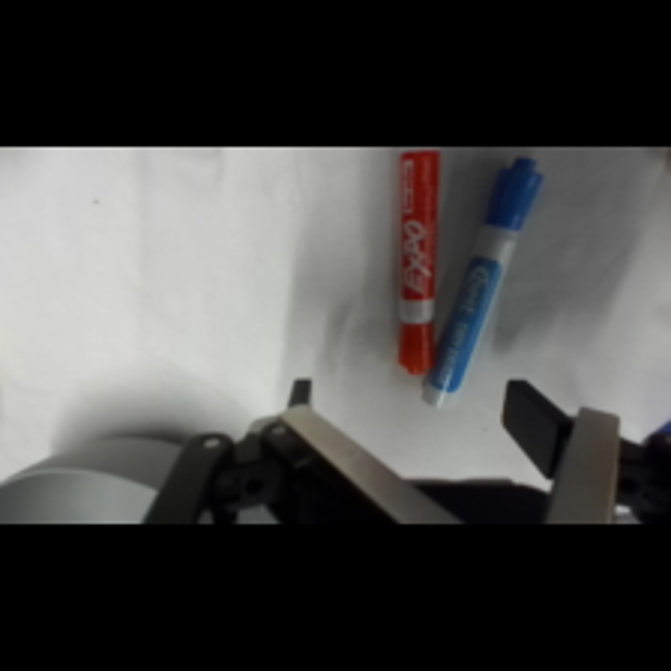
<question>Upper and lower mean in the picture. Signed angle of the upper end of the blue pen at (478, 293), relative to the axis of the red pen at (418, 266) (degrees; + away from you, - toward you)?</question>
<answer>6</answer>
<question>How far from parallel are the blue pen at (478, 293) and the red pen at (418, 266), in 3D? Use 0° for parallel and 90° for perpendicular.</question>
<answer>16°</answer>
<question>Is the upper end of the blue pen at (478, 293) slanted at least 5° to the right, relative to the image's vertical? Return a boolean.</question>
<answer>True</answer>
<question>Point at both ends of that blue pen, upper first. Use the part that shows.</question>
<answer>(527, 160) and (437, 407)</answer>
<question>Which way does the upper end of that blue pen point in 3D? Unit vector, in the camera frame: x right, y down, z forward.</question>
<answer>[0.24, -0.93, -0.27]</answer>
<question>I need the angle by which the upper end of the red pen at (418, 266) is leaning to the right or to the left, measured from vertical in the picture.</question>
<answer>Right by 1°</answer>
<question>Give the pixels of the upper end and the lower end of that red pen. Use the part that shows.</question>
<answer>(421, 146) and (415, 373)</answer>
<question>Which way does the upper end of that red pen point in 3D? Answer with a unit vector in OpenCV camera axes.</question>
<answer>[-0.04, -0.96, -0.28]</answer>
